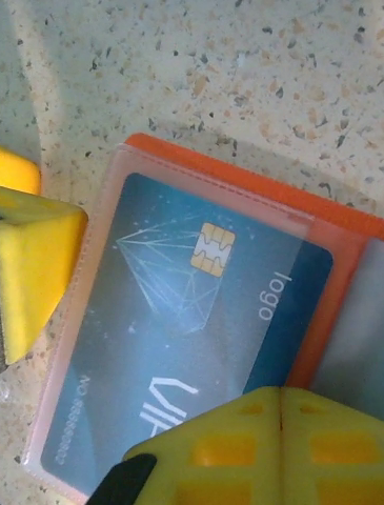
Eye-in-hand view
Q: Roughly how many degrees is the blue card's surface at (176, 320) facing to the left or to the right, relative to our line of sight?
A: to the left by 30 degrees
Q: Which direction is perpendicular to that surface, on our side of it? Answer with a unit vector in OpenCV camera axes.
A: [-0.46, 0.06, -0.89]
